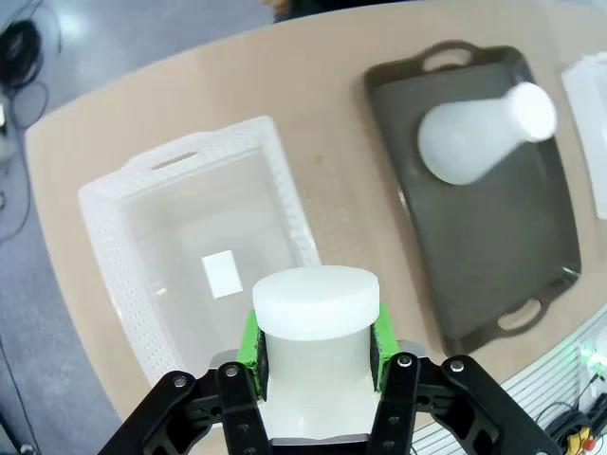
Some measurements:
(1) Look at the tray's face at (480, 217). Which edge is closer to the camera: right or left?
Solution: Left
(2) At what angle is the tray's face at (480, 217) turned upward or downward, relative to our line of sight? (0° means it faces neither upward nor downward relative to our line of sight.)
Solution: Down by 1 degree
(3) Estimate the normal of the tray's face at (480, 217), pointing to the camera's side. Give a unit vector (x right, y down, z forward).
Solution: [0.13, 0.03, -0.99]
